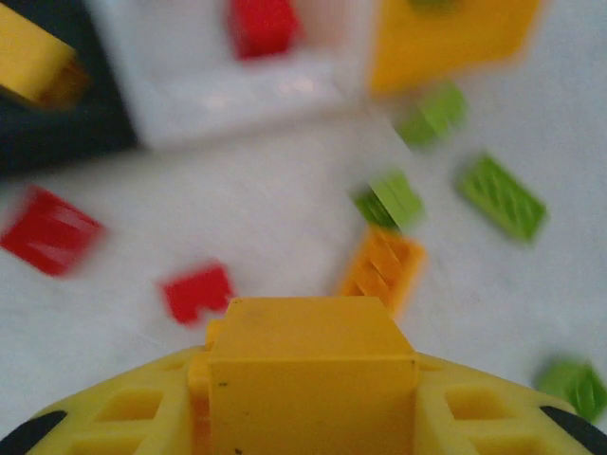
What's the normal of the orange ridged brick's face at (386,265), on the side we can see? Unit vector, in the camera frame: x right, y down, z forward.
[-0.38, -0.37, -0.85]

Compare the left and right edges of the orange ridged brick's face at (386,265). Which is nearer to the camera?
right

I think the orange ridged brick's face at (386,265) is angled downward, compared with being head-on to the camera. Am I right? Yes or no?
no

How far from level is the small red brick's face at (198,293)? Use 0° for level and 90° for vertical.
3 degrees

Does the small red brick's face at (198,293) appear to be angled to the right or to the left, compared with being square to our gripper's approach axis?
right

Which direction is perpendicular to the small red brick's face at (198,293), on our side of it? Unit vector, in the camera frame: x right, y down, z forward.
[0.26, -0.08, -0.96]

